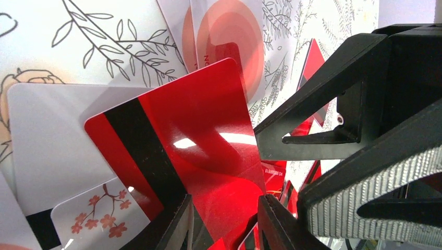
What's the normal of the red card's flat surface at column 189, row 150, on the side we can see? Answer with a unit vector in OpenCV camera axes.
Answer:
[0.44, 0.32, -0.84]
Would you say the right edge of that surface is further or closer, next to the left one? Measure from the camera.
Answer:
further
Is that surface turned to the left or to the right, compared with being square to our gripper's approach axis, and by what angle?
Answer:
27 degrees to the right
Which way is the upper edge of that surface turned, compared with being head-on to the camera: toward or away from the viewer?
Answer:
toward the viewer
